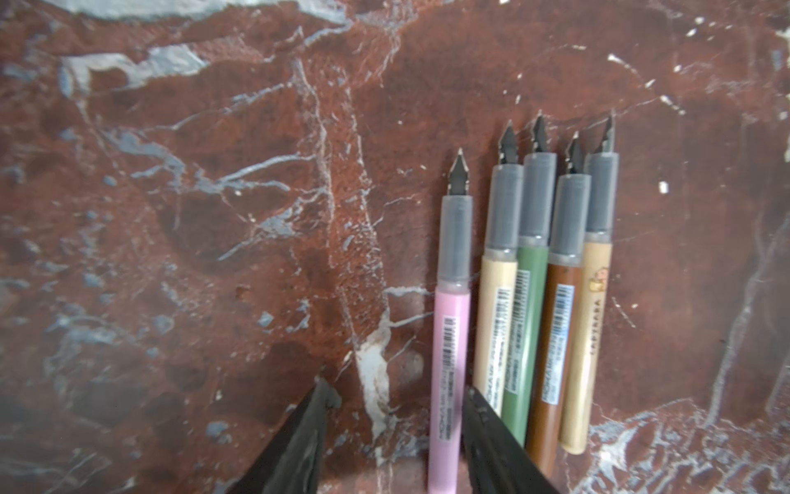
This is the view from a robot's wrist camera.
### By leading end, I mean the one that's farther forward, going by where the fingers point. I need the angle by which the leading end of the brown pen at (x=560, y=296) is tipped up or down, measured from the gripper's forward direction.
up by 68 degrees

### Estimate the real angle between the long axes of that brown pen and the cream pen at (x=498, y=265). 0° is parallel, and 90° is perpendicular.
1 degree

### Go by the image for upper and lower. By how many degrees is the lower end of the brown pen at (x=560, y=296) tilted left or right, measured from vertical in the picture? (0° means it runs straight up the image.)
left by 8 degrees

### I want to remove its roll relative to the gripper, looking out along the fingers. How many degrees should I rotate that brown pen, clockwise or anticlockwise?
turn it anticlockwise by 6 degrees

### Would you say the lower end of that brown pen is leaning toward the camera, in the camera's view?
nope

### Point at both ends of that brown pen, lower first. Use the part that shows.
(x=536, y=471) and (x=581, y=132)

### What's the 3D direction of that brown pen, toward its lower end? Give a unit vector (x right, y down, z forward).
[-0.10, 0.99, 0.07]

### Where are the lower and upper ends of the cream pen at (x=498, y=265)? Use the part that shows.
(x=485, y=410) and (x=512, y=123)

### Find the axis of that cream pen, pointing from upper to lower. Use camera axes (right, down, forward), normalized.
[-0.08, 1.00, 0.06]

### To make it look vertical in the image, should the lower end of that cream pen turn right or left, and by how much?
turn it right by 5 degrees

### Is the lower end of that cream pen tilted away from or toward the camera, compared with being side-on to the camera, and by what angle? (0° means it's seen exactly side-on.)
away by 6 degrees

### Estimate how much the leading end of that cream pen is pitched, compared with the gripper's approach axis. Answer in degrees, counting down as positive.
-67

